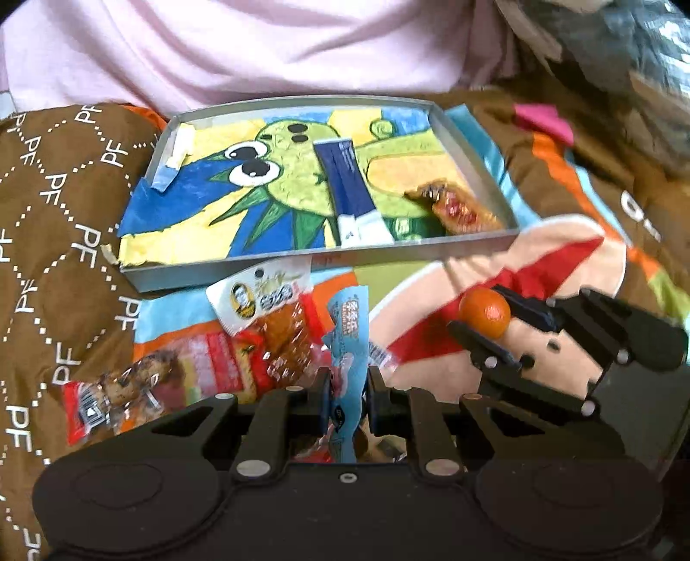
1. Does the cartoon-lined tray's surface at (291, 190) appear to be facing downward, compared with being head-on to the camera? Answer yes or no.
no
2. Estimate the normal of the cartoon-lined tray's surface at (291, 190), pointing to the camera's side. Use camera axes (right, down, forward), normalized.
[0.08, -0.51, -0.86]
